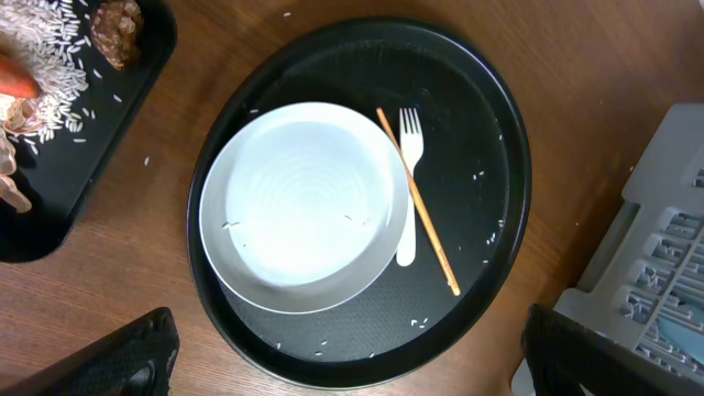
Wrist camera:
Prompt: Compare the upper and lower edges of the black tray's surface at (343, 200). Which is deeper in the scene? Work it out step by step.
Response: Normal (right, down, forward): x=0.40, y=0.23, z=-0.89
Result: lower

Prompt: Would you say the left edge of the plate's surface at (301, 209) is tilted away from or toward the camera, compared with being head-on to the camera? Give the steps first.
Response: Normal (right, down, forward): x=0.39, y=0.23, z=-0.89
Result: toward

